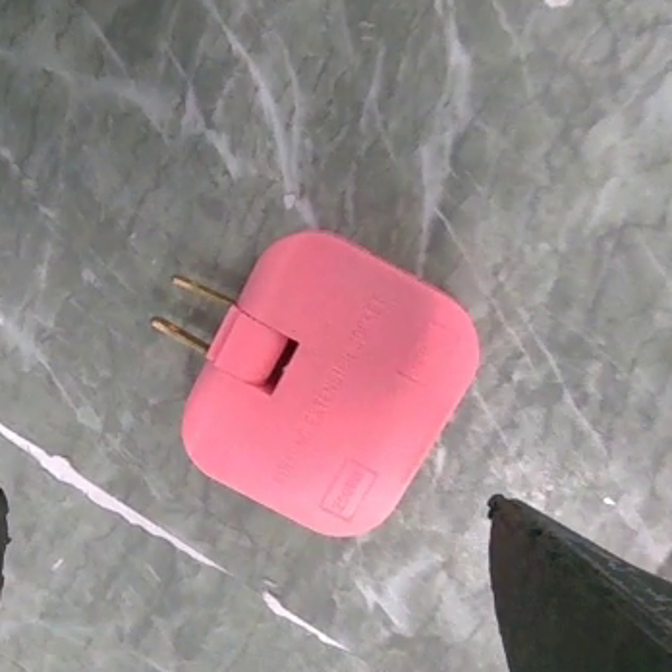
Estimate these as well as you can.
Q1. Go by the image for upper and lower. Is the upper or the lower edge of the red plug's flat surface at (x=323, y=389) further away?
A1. Lower.

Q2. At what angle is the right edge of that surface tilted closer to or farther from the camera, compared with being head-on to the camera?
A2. 0 degrees.

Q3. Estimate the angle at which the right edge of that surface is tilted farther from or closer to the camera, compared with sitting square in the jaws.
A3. Closer by 3 degrees.

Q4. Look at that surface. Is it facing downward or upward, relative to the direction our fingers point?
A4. Up.

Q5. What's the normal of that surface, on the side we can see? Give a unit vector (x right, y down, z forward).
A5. [0.01, 0.18, -0.98]

